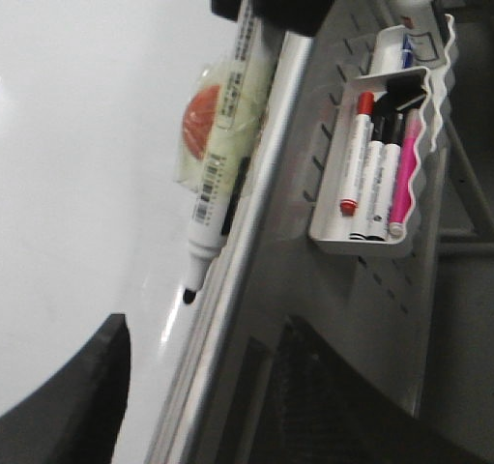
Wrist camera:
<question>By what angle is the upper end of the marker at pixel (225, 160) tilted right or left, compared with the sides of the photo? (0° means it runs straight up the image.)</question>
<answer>right by 15 deg</answer>
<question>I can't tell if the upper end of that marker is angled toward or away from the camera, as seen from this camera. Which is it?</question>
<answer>toward</answer>
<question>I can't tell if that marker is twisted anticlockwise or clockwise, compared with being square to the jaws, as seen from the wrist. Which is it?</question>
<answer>clockwise</answer>
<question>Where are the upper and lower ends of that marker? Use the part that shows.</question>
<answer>(266, 4) and (188, 303)</answer>
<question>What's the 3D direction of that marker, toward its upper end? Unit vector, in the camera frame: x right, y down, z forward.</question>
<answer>x=0.26, y=-0.93, z=-0.27</answer>
